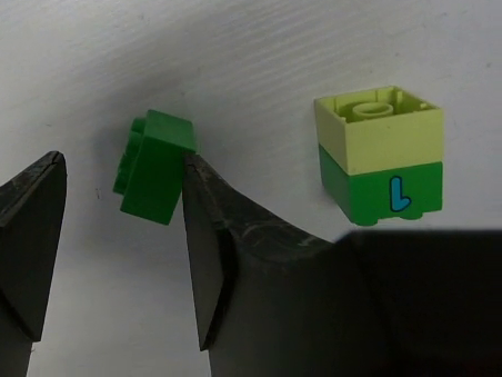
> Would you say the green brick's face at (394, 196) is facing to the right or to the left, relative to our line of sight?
right
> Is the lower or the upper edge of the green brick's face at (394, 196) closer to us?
upper
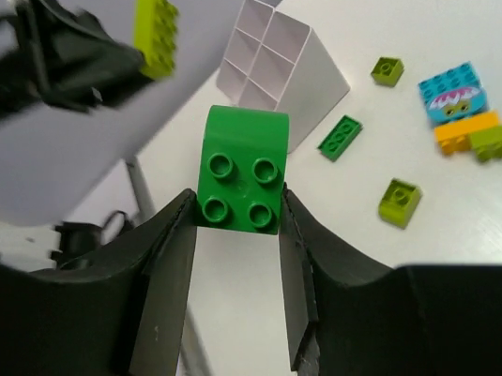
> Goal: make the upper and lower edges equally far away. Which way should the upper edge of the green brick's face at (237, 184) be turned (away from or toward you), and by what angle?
turn it away from me by 3°
